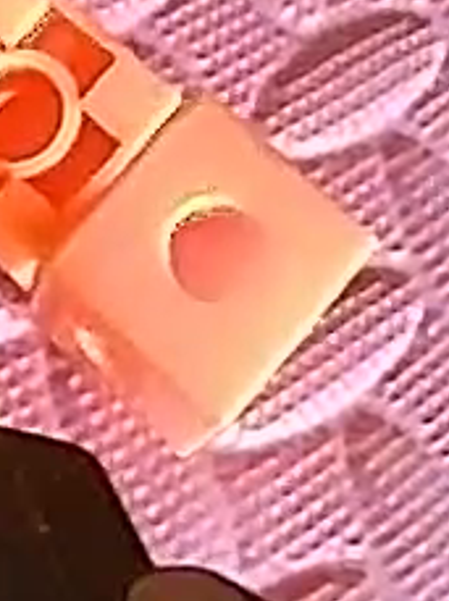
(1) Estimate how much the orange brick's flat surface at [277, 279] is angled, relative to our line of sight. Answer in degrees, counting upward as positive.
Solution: 11
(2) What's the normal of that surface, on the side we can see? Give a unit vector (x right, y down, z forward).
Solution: (0.20, -0.17, -0.96)
